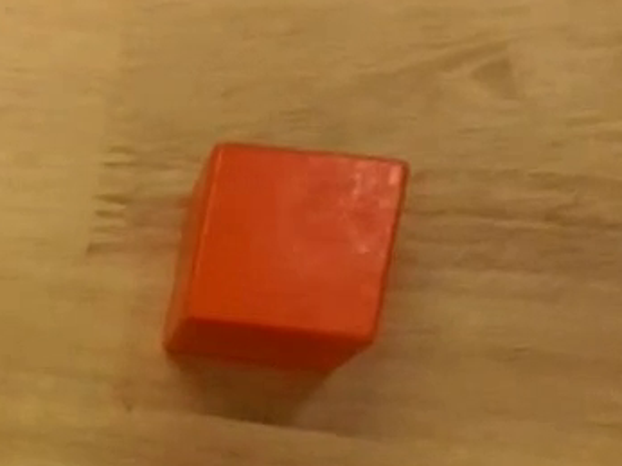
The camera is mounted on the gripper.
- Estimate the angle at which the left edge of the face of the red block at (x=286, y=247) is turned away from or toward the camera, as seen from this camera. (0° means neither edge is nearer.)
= 11 deg toward
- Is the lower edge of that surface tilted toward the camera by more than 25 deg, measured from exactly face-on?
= No
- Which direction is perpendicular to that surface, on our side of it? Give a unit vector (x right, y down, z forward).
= [0.20, -0.29, -0.94]
